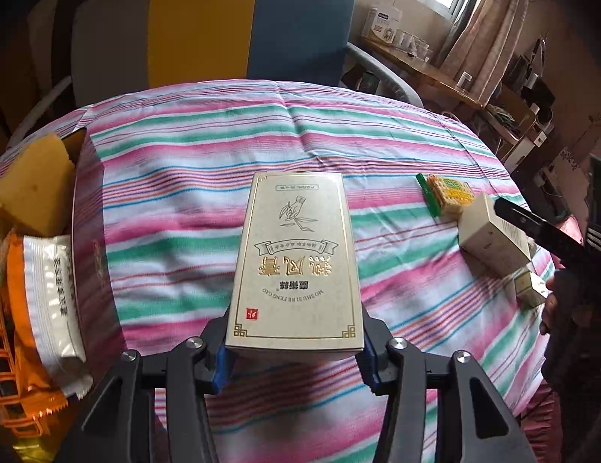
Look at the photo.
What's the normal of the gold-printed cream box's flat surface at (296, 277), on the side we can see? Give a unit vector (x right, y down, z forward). (0.02, -0.57, -0.82)
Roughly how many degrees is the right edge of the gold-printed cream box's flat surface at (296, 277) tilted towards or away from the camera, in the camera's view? 0°
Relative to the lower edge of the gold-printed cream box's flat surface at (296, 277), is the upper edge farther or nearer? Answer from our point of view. Farther
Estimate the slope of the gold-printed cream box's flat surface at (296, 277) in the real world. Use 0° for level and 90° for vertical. 11°
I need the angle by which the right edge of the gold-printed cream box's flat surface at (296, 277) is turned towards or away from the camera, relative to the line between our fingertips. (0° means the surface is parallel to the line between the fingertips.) 1° towards
